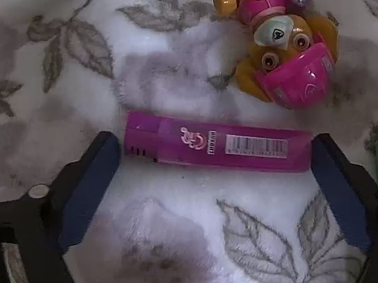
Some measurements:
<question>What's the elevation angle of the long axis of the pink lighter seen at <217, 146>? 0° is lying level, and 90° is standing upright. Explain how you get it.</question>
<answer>Ends: left <124, 132>; right <312, 154>
Axis, right to left (right, down, forward): (-0.99, -0.14, 0.03)
Up: (-0.02, -0.10, -1.00)
Result: 0°</answer>
